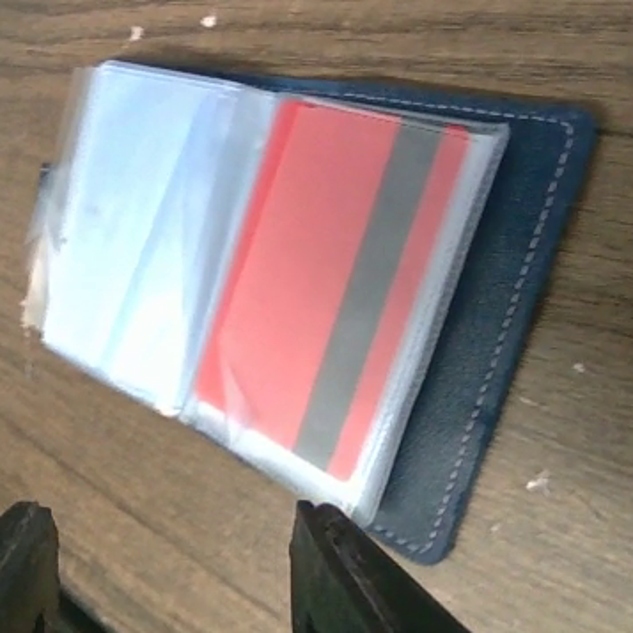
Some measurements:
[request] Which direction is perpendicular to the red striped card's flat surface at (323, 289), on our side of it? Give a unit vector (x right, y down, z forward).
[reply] (-0.50, -0.03, -0.86)
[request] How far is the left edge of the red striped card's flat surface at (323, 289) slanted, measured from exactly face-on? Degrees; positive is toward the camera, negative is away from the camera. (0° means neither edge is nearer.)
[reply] -30
